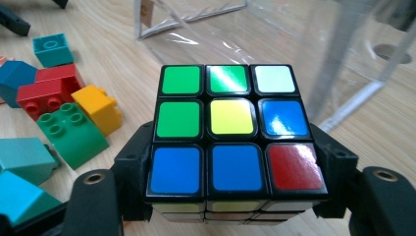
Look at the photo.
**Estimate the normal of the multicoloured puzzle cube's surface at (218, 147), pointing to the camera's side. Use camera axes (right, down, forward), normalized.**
(-0.01, -0.56, -0.83)

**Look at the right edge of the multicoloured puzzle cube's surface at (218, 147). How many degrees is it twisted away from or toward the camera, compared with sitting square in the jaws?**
1 degree toward

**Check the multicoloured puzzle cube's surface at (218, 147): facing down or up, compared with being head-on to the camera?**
Up

